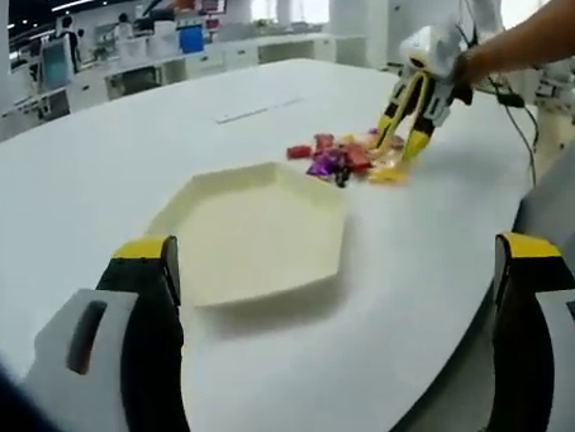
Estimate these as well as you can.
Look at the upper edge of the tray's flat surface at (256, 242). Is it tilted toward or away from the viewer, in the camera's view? away from the viewer
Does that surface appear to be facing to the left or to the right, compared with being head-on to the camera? to the left
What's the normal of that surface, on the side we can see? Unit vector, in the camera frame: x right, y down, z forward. x=-0.07, y=-0.75, z=-0.65
